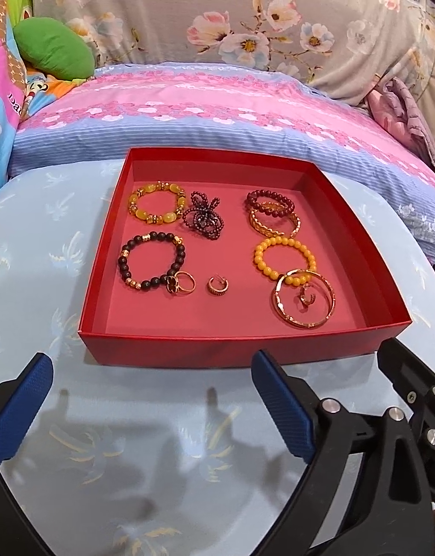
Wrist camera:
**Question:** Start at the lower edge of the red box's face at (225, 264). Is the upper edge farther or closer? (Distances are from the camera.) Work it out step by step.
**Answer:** Normal (right, down, forward): x=0.16, y=-0.61, z=-0.77
Result: Farther.

